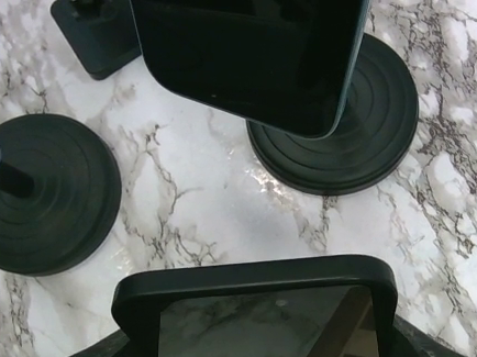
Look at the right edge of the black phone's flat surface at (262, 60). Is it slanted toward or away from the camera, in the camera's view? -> Toward
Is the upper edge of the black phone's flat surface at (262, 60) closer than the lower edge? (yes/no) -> Yes
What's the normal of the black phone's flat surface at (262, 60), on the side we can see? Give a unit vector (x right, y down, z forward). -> [-0.42, 0.69, -0.59]
